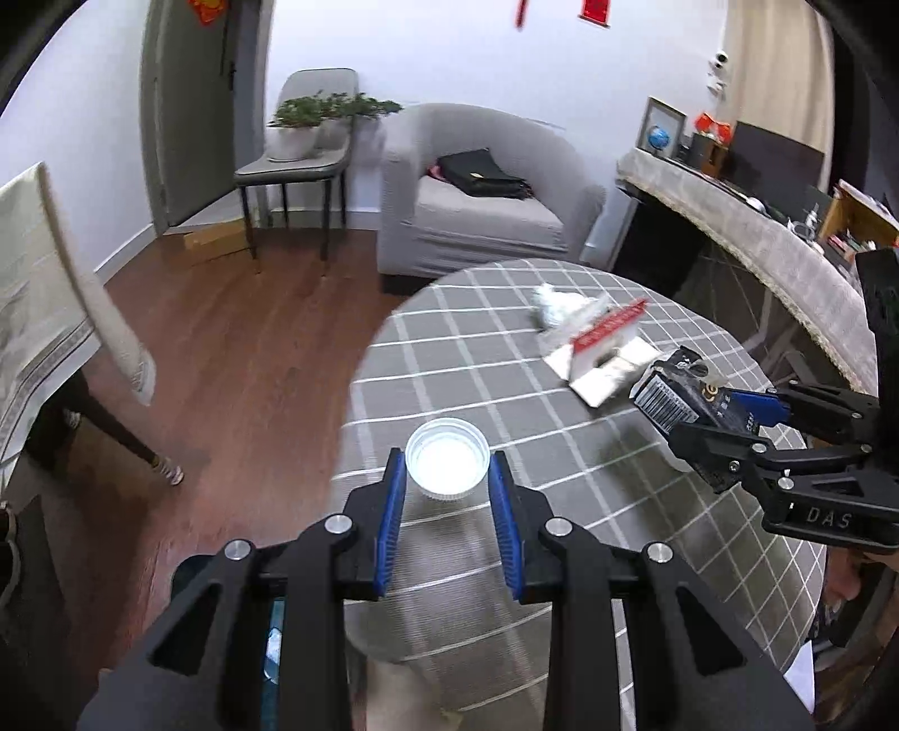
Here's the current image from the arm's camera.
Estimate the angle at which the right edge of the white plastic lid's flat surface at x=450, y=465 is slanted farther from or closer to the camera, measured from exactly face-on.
Farther by 3 degrees.
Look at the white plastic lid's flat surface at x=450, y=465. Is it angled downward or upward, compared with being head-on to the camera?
Up.
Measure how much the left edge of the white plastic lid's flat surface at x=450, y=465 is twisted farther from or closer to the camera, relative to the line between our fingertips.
Closer by 1 degree.
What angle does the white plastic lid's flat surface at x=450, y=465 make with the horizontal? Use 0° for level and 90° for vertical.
10 degrees.
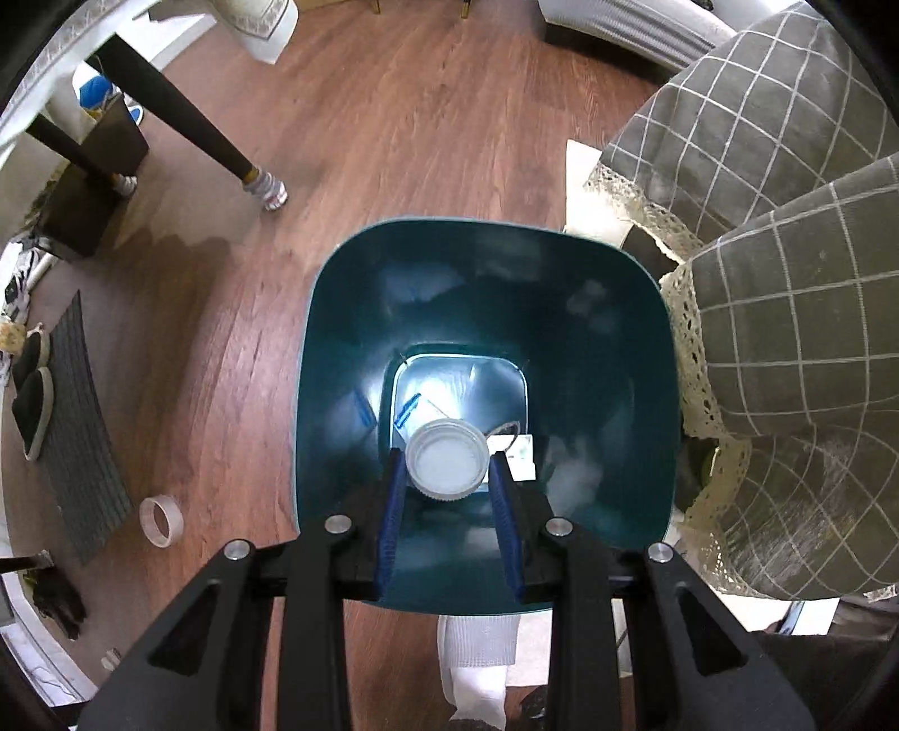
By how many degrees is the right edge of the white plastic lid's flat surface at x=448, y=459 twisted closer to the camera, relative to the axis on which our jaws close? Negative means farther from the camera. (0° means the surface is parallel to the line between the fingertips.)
0
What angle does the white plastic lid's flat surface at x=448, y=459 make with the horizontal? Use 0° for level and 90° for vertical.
17 degrees.
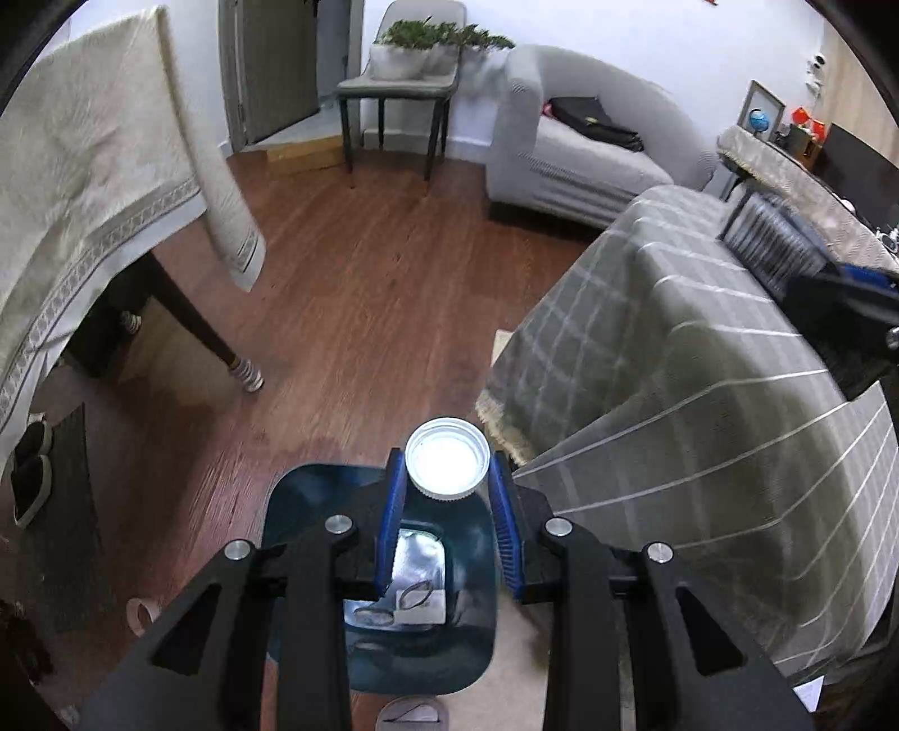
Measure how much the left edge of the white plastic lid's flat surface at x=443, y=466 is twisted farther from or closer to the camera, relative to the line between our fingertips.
Closer by 4 degrees.
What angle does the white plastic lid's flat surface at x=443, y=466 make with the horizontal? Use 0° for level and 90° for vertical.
10 degrees.
